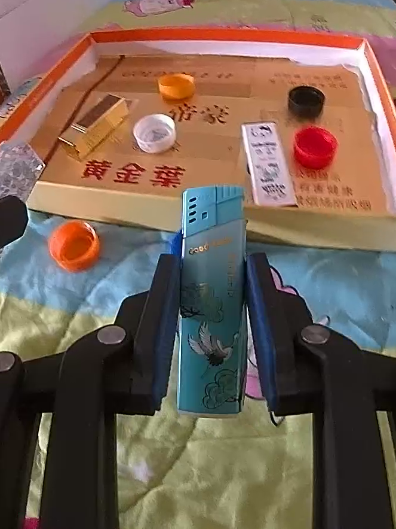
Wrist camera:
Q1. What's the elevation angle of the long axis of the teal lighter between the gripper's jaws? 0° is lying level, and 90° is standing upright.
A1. 18°.

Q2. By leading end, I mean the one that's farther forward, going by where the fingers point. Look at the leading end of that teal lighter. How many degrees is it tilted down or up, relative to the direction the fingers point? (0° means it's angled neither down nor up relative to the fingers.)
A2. Up by 48°.

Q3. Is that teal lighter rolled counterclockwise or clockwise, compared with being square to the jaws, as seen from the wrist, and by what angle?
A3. 0°.

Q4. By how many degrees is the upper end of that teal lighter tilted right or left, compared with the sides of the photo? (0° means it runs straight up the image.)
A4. 0°.

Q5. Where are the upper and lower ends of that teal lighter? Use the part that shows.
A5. (211, 185) and (210, 416)

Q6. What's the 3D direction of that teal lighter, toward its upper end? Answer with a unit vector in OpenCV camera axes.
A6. x=0.02, y=-0.98, z=0.22

